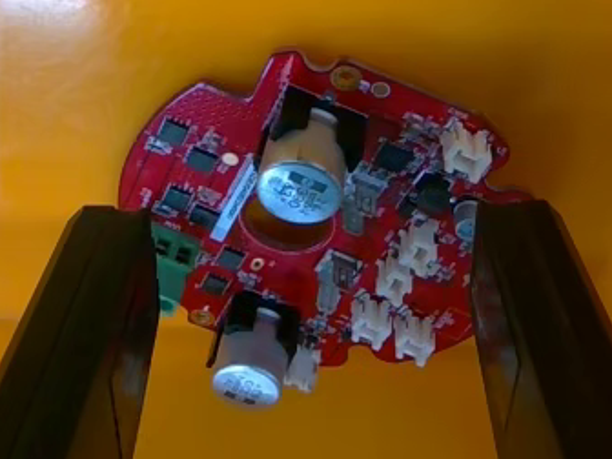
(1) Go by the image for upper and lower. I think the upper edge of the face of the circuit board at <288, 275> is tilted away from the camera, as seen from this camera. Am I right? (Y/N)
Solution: N
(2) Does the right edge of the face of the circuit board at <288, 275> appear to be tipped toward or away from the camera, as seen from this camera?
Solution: toward
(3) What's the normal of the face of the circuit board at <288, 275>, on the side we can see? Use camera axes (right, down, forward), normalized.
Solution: [-0.12, 0.76, -0.64]
